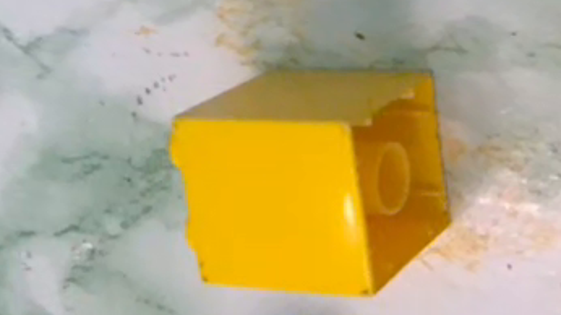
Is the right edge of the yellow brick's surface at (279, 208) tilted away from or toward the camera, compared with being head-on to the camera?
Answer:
Toward.
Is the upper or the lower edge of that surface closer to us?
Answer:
Upper.
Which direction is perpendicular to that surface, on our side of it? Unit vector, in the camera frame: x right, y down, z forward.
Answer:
[-0.56, 0.32, -0.76]
